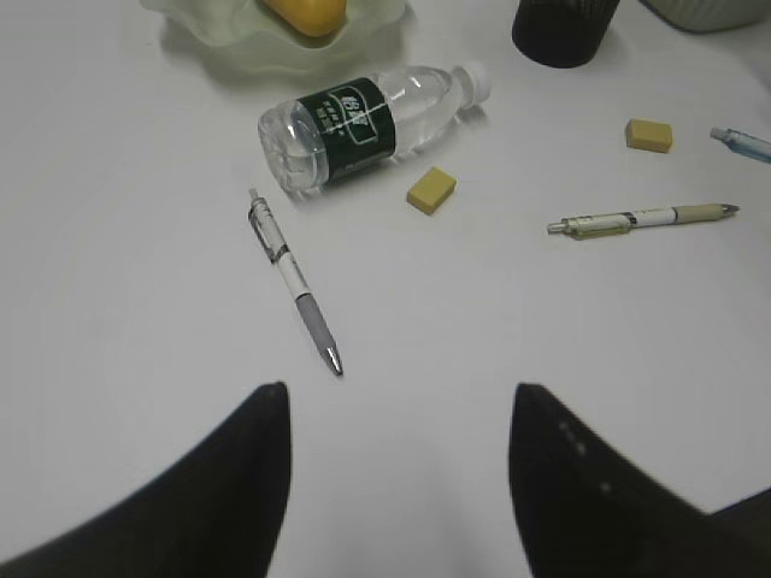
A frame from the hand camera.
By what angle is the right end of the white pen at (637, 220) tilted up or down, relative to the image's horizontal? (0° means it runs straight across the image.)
7° up.
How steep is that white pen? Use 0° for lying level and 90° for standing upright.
2°.
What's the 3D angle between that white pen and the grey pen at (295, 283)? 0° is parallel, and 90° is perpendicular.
73°.
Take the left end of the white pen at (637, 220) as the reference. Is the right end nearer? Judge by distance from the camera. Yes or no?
No.
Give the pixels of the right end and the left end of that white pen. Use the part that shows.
(739, 207) and (547, 232)
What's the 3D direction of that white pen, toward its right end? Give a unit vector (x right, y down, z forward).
[0.98, -0.13, 0.14]
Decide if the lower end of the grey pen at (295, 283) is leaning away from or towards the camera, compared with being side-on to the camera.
Towards the camera.
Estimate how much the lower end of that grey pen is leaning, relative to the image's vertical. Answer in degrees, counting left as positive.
-27
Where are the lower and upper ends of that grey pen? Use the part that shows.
(342, 374) and (248, 190)
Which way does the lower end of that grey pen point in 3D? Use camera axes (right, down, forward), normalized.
[0.46, 0.78, -0.42]
